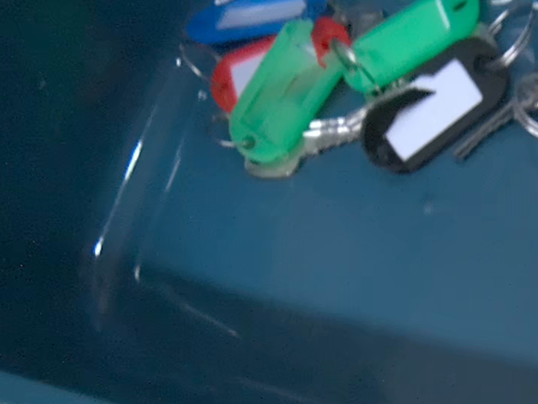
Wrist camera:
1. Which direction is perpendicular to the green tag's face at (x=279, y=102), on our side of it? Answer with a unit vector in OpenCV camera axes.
[-0.51, -0.38, -0.77]
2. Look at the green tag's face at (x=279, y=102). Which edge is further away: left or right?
The left edge
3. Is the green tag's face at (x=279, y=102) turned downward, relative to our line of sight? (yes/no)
No
